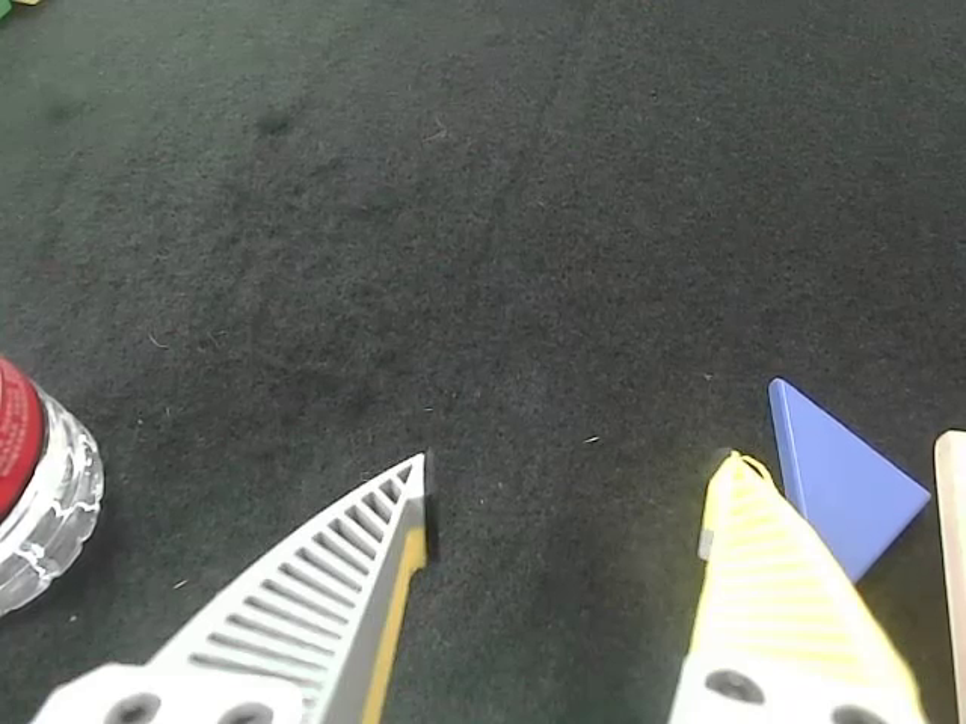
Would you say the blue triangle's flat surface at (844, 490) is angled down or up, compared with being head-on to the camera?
Up.
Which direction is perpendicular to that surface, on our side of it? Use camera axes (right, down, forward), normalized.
[-0.04, -0.54, -0.84]
